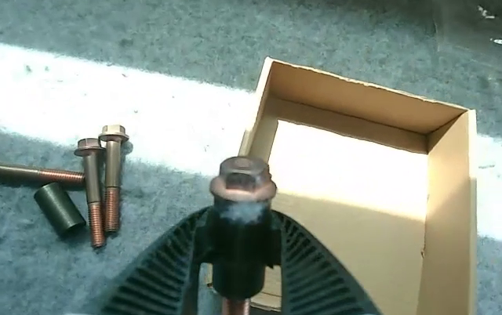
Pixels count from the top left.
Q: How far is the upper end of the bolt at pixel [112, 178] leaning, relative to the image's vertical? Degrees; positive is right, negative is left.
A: 2
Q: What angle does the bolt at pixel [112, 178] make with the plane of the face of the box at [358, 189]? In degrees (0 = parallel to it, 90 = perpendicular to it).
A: 6°
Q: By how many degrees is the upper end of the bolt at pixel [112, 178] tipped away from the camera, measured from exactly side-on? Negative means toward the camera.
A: 10
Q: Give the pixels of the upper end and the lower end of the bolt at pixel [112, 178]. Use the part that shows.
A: [114, 124] and [111, 232]
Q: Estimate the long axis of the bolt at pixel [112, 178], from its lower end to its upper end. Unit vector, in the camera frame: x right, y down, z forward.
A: x=-0.06, y=-0.97, z=0.21
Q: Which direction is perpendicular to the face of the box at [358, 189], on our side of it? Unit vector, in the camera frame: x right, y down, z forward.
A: x=0.08, y=-0.32, z=-0.94
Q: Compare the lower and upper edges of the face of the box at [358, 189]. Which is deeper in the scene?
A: the upper edge
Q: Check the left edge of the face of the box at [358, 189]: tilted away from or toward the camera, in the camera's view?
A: toward the camera
